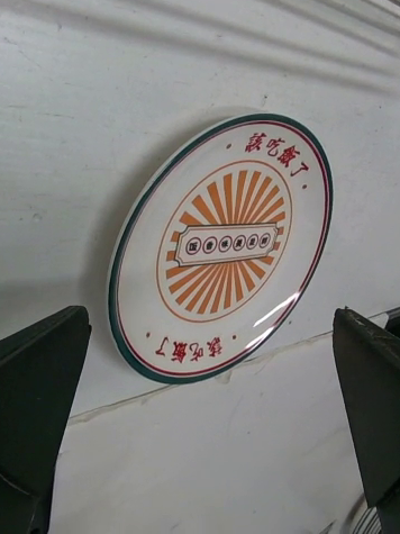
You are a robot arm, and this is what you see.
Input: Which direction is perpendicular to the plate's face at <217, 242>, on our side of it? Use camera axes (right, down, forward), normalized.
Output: [0.59, 0.44, -0.68]
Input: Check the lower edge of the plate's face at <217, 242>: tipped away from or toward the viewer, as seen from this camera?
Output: away
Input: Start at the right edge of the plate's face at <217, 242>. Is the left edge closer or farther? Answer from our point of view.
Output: closer
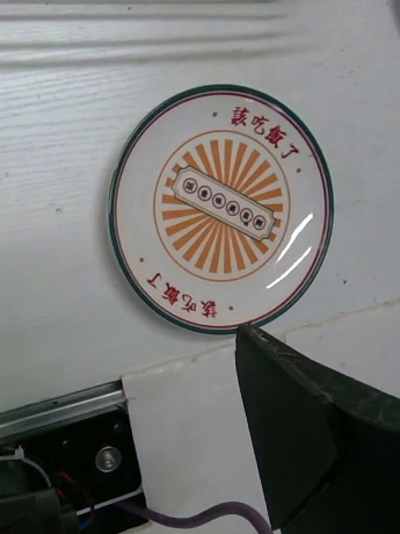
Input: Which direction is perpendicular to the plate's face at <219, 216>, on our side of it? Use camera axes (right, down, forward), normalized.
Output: [0.41, 0.07, -0.91]
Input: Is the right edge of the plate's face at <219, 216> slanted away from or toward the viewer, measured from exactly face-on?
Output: away
